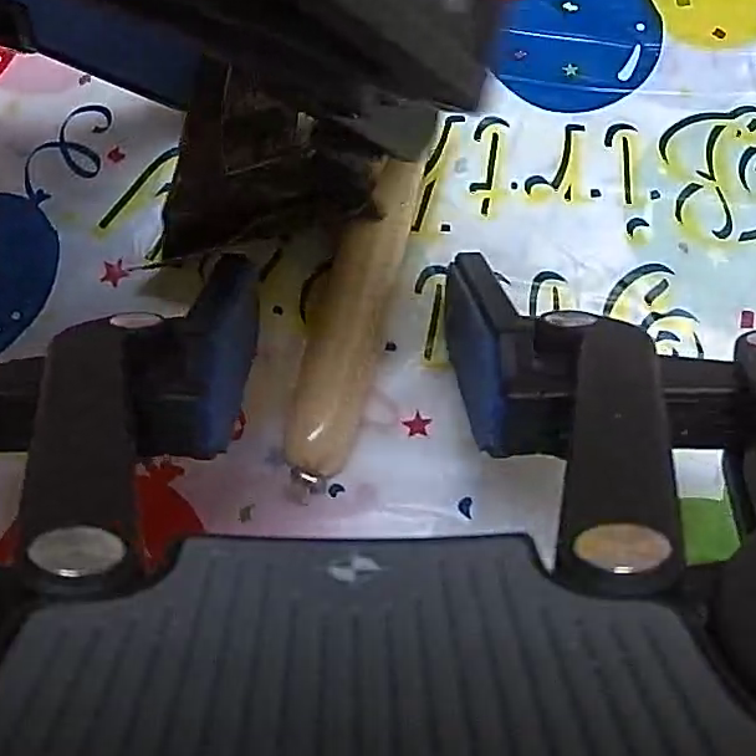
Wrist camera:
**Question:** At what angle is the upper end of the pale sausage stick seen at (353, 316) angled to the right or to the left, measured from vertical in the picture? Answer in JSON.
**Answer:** {"direction": "right", "degrees": 18}

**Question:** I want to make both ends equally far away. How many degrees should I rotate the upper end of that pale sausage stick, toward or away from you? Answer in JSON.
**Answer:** {"turn": "toward", "degrees": 22}

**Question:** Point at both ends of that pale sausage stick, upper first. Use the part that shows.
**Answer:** (402, 155) and (301, 476)

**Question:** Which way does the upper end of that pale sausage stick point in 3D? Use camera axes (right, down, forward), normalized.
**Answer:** x=0.26, y=-0.91, z=0.31

